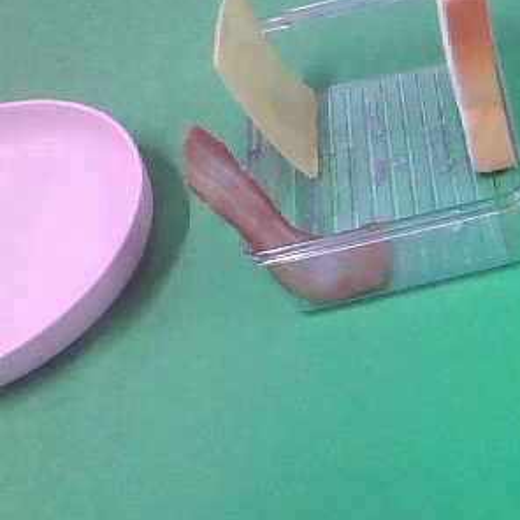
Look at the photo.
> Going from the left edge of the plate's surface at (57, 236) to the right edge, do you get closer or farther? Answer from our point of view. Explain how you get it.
Normal (right, down, forward): x=-0.38, y=-0.65, z=-0.65
Result: closer
